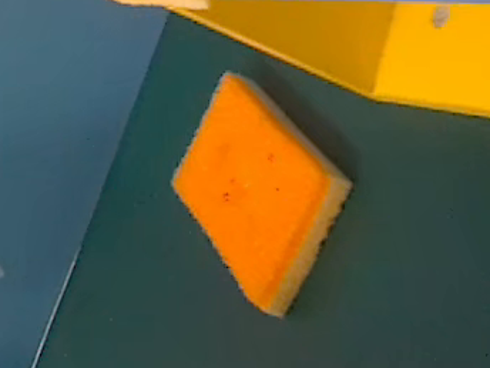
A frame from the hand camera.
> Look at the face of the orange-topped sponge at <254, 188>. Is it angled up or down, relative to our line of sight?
up
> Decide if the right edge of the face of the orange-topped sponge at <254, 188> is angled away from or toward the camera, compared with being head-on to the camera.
toward
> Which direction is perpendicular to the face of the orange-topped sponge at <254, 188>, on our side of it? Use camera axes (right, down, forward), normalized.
x=-0.77, y=-0.25, z=-0.59
